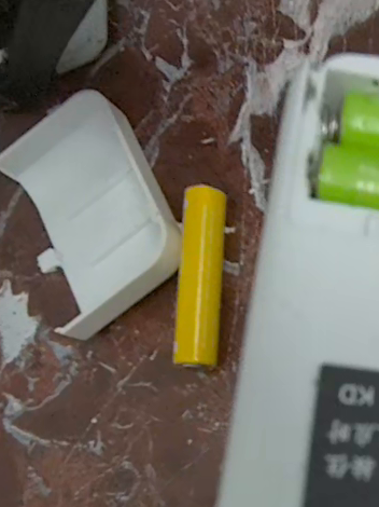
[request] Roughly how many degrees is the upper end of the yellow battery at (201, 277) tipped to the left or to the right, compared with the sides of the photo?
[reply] To the right by 3°.
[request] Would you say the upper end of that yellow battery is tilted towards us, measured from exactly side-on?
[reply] No.
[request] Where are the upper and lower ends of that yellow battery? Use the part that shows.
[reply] (206, 186) and (196, 366)
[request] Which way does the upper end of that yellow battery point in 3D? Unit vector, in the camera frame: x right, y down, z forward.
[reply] (0.09, -0.96, 0.28)
